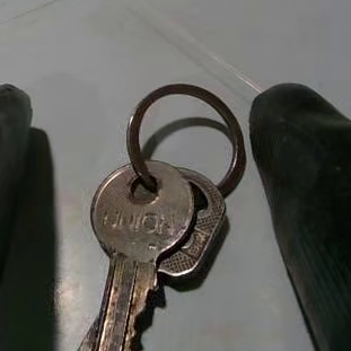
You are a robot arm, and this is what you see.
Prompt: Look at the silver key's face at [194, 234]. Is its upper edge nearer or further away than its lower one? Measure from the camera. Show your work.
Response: Normal (right, down, forward): [-0.02, -0.51, -0.86]
Result: Further away.

